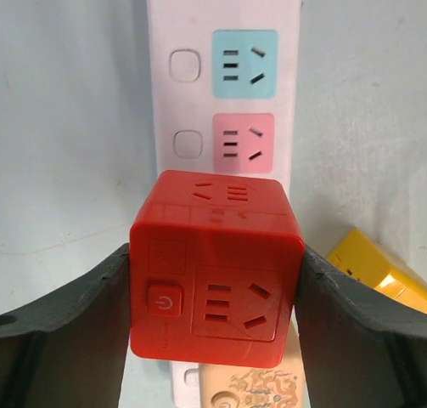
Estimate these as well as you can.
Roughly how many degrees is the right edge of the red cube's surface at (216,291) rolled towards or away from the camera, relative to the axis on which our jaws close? 0°.
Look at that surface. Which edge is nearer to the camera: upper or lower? Upper.
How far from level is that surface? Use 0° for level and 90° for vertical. 3°.
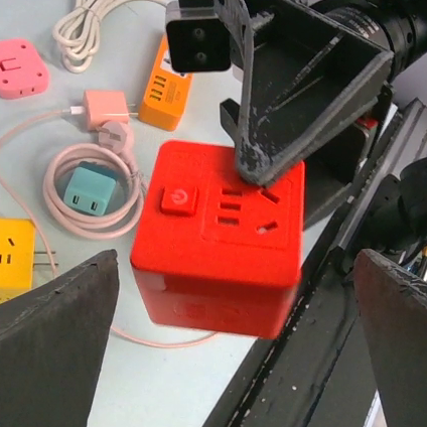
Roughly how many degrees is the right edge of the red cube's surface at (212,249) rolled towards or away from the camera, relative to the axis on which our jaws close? Away by 3°.
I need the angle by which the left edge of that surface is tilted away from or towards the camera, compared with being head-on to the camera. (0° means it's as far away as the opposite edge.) 0°.
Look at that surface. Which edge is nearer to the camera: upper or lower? Lower.
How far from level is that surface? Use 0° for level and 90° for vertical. 21°.
